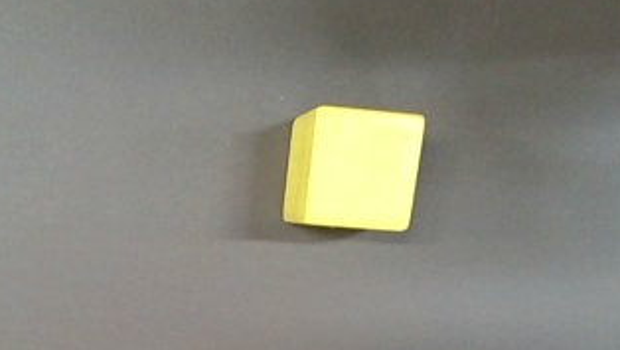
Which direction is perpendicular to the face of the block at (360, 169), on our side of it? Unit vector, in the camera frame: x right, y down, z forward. [0.25, -0.05, -0.97]
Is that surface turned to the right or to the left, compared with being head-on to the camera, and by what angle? to the right by 18 degrees
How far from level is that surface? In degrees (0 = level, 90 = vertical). 1 degree
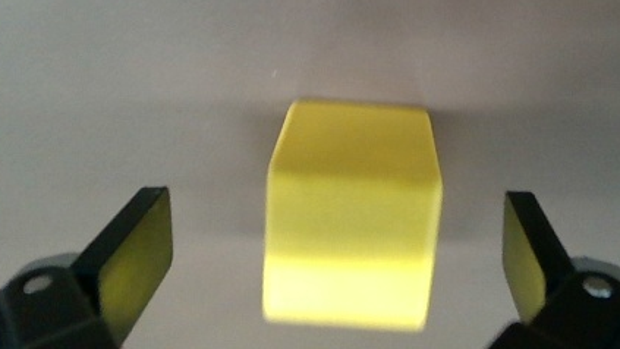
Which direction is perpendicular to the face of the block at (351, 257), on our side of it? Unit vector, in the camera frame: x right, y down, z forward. [-0.10, 0.50, -0.86]
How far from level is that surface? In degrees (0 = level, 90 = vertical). 1 degree
